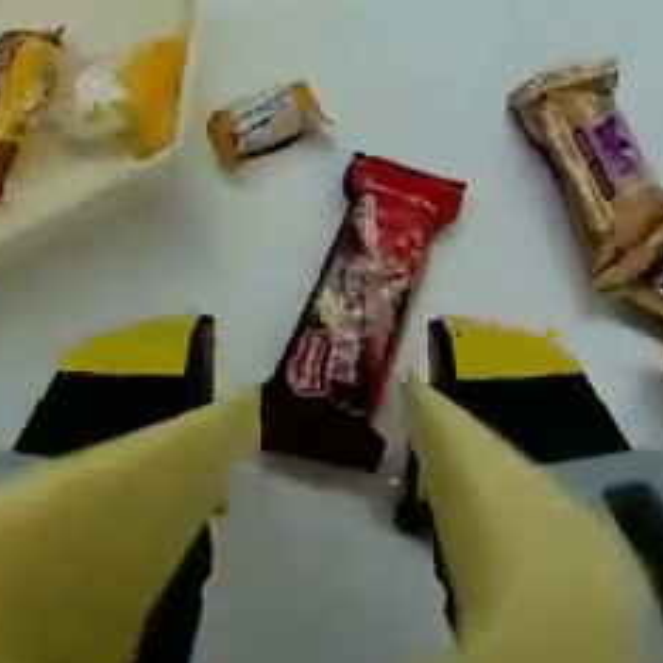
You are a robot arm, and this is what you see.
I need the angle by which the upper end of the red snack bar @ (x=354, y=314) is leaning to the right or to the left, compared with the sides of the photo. right by 22°
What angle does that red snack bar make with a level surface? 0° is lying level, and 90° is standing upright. 5°
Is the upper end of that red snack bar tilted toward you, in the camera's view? nope
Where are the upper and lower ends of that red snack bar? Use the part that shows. (x=411, y=166) and (x=292, y=459)
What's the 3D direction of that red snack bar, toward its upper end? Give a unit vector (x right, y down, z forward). x=0.35, y=-0.86, z=0.38
